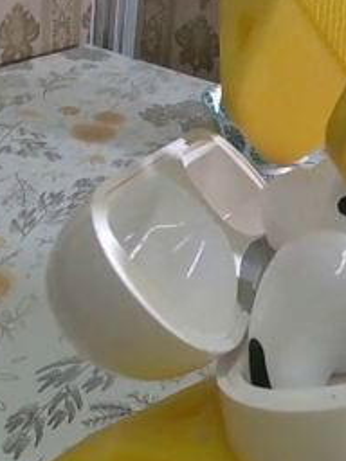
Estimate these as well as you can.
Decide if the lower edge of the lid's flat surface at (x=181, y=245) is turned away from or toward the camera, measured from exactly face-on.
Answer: toward
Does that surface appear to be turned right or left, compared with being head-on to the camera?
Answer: right
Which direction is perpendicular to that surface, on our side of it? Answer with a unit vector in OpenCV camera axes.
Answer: (0.62, -0.57, -0.54)
